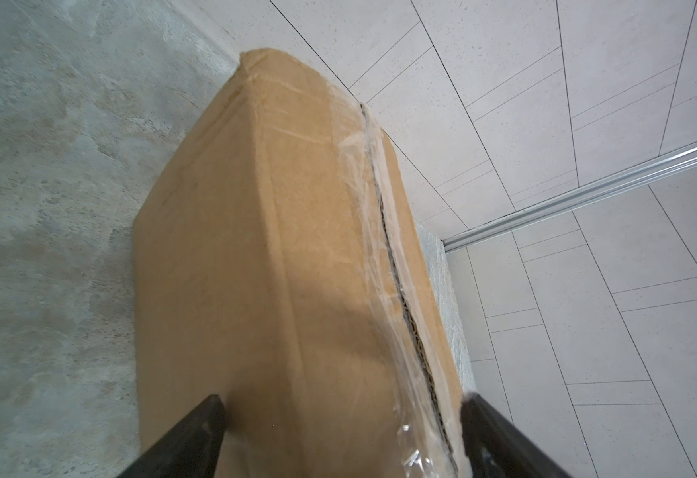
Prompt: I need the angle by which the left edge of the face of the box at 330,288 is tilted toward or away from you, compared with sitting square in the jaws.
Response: toward by 36°

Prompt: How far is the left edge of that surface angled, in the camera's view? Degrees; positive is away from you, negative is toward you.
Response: -36

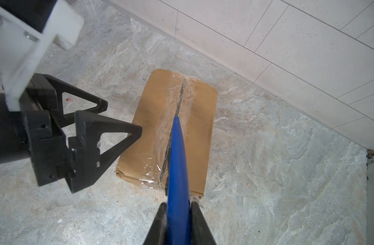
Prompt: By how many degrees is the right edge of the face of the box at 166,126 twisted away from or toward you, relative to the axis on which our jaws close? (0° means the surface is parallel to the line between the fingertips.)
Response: away by 6°

